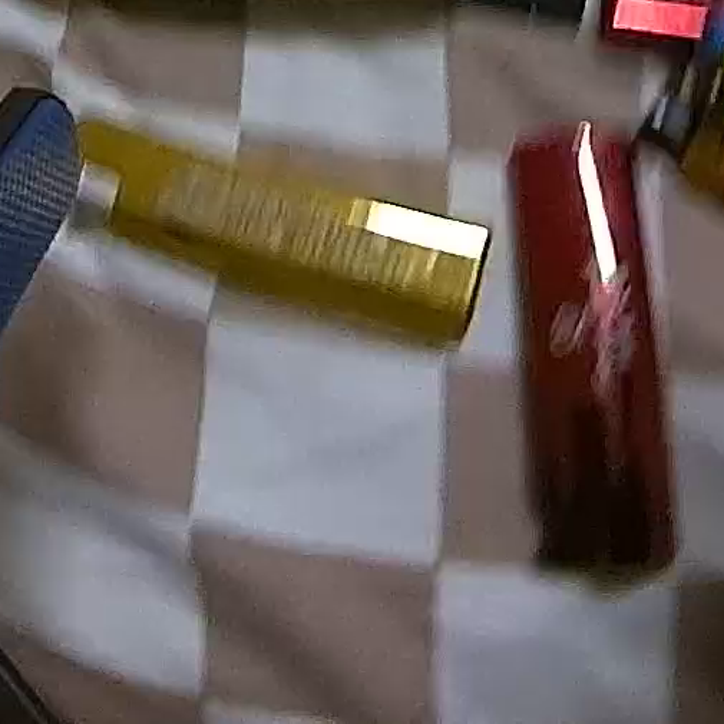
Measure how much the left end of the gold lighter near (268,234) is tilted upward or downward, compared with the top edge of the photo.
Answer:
up by 19°
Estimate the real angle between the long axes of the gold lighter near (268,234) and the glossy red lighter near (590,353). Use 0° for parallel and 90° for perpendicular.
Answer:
71°
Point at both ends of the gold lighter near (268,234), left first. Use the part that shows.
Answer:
(65,155) and (477,296)
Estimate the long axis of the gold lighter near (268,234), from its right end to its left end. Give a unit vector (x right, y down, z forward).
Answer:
(-0.95, -0.30, 0.06)
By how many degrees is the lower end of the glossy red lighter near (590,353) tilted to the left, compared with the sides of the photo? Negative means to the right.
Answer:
-5
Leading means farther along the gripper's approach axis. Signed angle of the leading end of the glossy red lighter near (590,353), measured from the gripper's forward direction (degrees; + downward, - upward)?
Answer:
-42
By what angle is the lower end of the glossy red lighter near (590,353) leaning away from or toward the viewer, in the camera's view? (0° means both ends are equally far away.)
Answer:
away by 1°
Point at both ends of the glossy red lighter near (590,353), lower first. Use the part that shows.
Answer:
(608,576) and (567,126)
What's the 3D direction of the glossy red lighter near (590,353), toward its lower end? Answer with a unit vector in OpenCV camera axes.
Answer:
(0.03, 1.00, 0.01)
